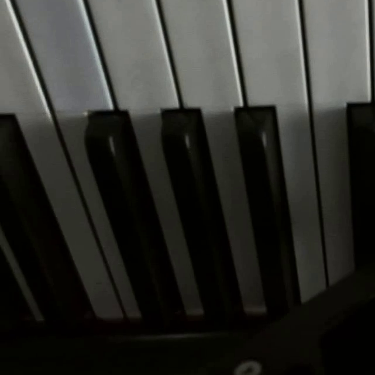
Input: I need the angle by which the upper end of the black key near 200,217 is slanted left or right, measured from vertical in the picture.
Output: left by 13°
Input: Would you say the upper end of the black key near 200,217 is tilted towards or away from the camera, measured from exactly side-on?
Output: towards
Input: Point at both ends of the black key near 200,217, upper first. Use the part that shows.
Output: 176,109 and 224,323
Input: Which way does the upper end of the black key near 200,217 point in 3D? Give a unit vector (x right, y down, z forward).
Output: [-0.19, -0.90, -0.40]
